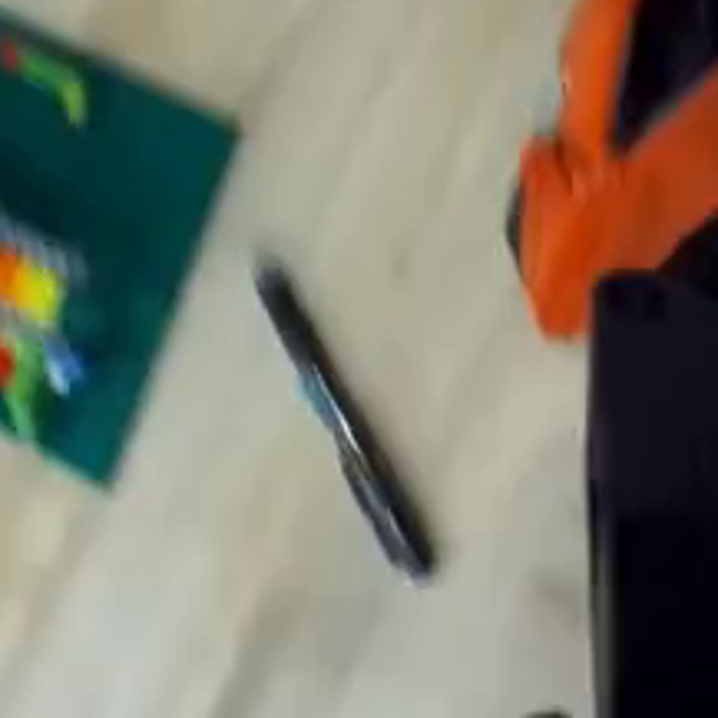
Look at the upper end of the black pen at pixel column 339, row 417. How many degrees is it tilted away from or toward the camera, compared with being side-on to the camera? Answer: Away by 2°
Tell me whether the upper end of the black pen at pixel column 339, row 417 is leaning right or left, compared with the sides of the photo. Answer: Left
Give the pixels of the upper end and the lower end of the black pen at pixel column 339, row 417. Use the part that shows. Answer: column 259, row 259 and column 423, row 579
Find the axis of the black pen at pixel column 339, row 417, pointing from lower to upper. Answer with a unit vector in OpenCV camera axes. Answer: (-0.47, -0.88, 0.07)
